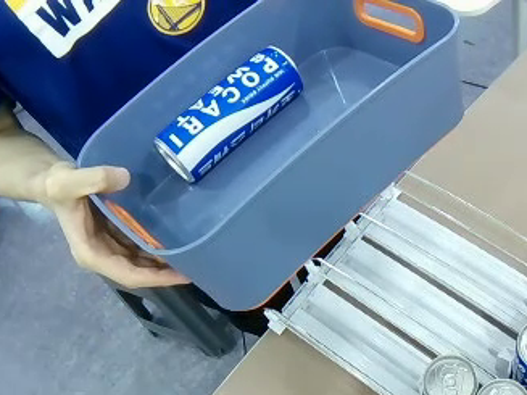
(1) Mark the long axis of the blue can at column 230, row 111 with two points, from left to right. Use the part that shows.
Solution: column 171, row 166 and column 291, row 59
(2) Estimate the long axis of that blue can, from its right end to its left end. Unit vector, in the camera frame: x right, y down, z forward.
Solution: [-0.71, 0.69, -0.16]
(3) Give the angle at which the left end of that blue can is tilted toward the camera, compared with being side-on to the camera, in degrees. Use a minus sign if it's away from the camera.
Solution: 13
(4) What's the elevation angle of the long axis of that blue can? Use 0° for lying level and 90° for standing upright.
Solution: 2 degrees.
